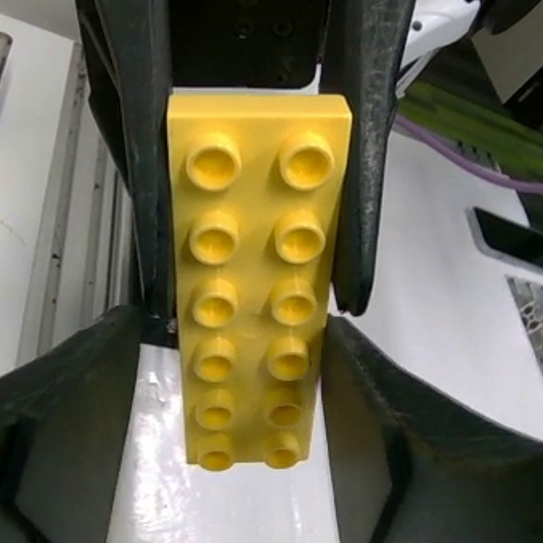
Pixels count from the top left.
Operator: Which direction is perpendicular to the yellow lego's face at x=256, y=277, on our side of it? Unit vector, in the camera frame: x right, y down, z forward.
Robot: [0.09, 0.58, -0.81]
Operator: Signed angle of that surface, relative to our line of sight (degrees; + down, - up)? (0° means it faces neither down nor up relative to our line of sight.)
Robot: 36
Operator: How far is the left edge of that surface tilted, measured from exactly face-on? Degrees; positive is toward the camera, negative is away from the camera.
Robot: 5
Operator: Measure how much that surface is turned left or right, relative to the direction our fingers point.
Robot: 4 degrees right
